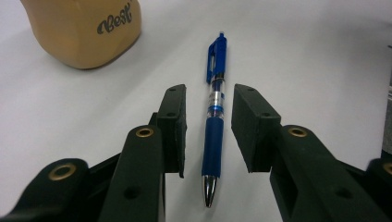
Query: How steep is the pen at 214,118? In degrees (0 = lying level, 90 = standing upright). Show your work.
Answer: Ends: upper 218,32; lower 209,207
Axis, lower to upper (right, down, forward): (0.09, -0.84, 0.53)
Up: (0.04, -0.54, -0.84)
Result: 0°
